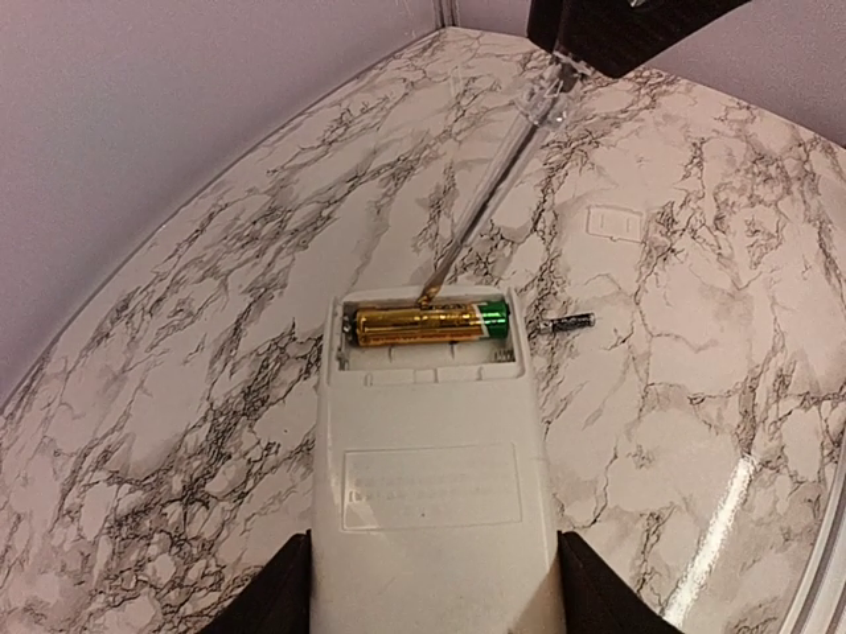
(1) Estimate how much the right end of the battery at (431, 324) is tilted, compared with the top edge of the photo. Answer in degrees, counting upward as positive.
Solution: 4
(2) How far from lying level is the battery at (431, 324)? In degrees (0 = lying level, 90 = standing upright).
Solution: 6 deg
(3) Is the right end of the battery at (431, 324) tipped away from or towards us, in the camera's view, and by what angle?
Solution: 1 deg towards
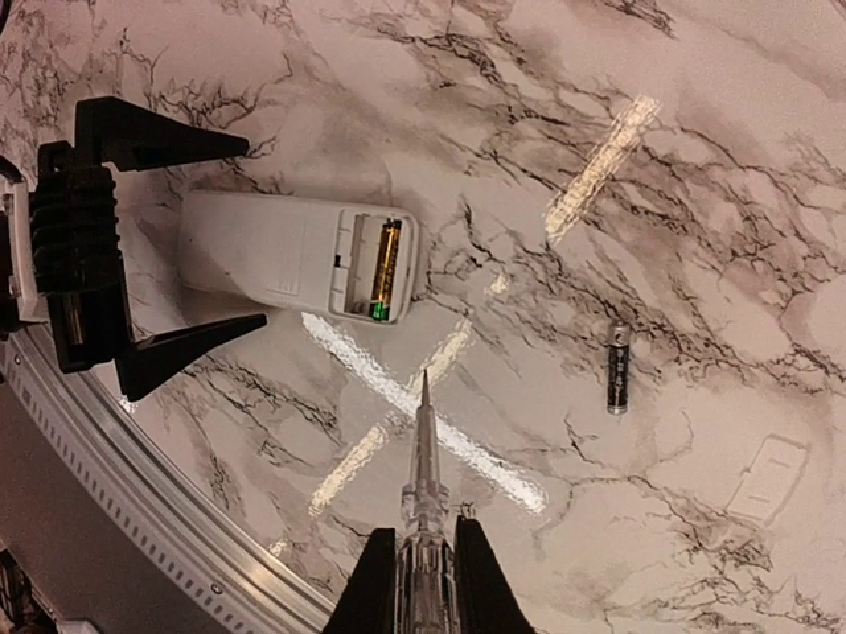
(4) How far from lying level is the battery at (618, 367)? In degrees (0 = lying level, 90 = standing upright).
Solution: 2 deg
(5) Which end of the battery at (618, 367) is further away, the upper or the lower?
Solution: lower
